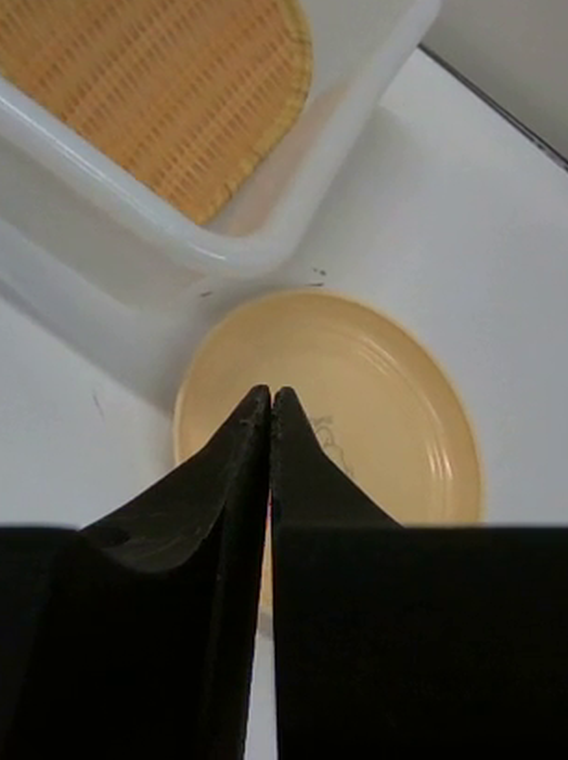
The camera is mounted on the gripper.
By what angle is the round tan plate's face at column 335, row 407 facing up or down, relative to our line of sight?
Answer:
up by 20°
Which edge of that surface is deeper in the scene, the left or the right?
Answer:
the right edge
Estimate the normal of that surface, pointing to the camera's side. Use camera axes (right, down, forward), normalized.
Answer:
[0.44, -0.32, -0.84]
